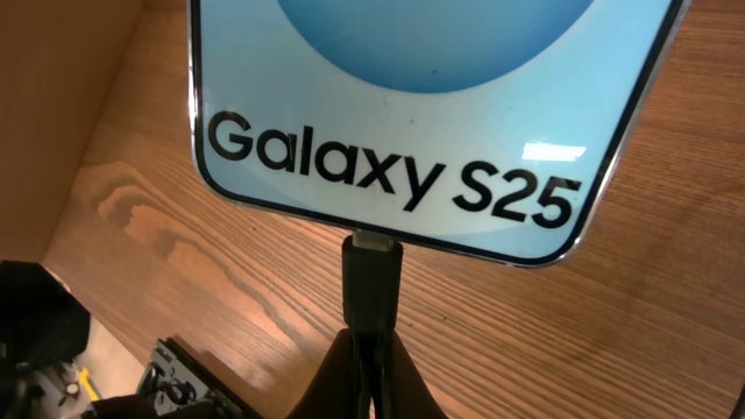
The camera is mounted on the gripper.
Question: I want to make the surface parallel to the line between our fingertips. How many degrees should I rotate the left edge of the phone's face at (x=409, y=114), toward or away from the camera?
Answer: Turn it 11° toward the camera

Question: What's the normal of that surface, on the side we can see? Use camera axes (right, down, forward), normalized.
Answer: x=-0.18, y=0.31, z=-0.93

